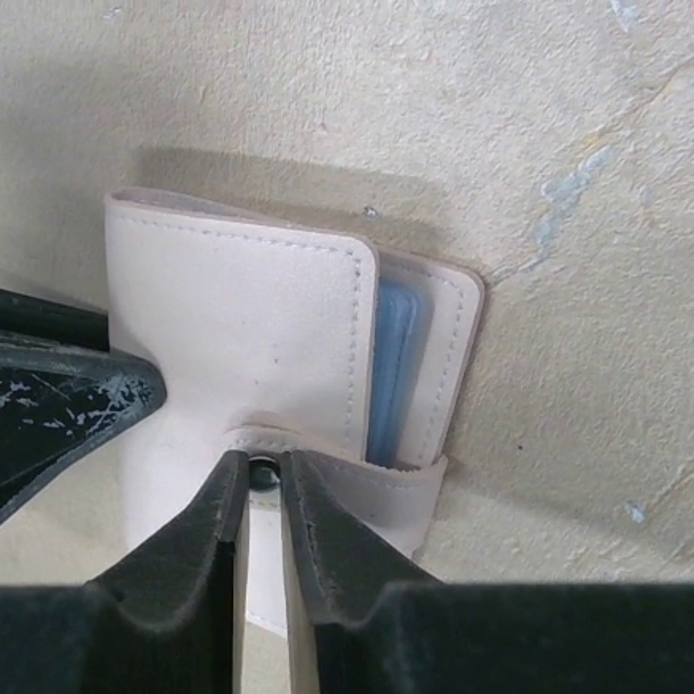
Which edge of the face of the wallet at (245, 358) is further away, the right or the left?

The left edge

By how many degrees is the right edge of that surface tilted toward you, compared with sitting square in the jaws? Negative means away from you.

27

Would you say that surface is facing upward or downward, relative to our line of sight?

Downward

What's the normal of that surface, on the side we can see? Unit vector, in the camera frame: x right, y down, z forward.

x=-0.37, y=0.39, z=-0.85

